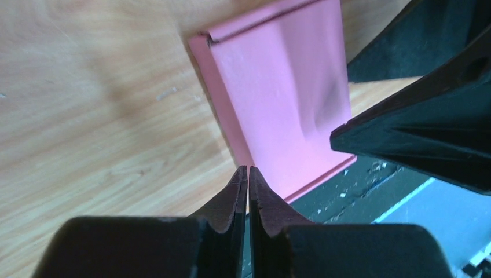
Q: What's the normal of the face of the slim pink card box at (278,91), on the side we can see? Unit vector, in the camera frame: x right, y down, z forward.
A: [0.42, 0.36, -0.83]
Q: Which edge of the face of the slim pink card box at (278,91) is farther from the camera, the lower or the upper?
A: Lower
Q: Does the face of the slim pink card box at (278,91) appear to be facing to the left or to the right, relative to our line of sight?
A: Right
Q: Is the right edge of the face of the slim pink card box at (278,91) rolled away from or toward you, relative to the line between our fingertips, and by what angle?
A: Away by 26 deg
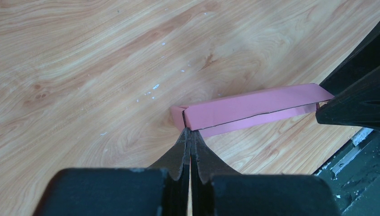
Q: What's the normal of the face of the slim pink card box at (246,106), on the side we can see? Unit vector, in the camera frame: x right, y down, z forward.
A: [0.04, -0.60, -0.80]
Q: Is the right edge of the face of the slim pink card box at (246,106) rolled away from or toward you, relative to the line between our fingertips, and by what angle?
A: Away by 2 deg
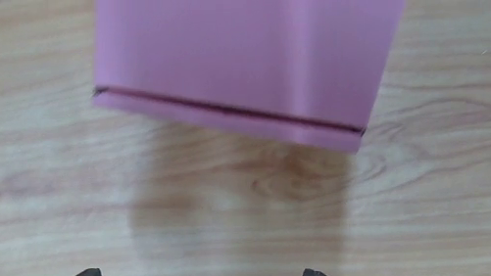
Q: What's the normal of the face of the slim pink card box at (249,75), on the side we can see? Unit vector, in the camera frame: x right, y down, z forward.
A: [-0.05, 0.18, -0.98]
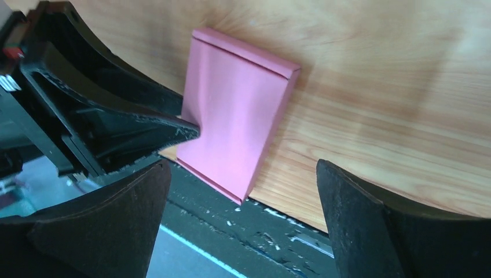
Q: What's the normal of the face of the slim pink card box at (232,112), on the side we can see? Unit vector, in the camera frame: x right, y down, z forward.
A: [-0.48, 0.38, -0.79]
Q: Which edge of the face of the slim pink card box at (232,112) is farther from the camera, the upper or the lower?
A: Lower
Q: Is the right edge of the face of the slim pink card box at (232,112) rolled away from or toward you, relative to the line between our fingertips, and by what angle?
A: Toward by 29 deg
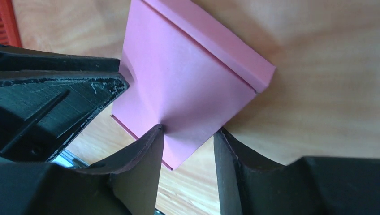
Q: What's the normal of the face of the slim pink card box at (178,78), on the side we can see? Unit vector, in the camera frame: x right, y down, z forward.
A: [-0.51, 0.50, -0.70]
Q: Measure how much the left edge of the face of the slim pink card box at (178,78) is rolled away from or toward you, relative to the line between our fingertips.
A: Away by 31 deg
